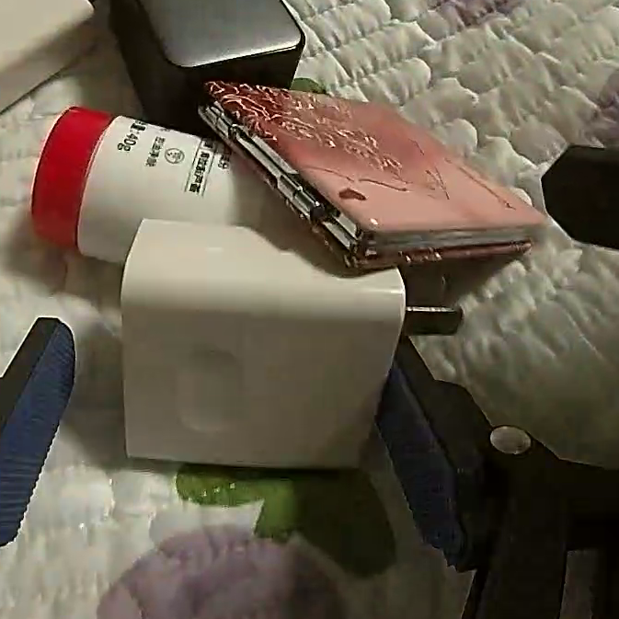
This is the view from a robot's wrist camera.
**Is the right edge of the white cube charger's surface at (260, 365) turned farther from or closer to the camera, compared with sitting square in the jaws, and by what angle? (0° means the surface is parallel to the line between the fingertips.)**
Closer to the camera by 5 degrees.

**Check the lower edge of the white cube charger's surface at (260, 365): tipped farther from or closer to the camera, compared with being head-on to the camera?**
Farther from the camera.

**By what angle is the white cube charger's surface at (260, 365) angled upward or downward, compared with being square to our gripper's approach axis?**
Downward by 3 degrees.

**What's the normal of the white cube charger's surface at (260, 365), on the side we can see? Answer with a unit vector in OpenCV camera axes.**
(0.08, 0.51, -0.86)

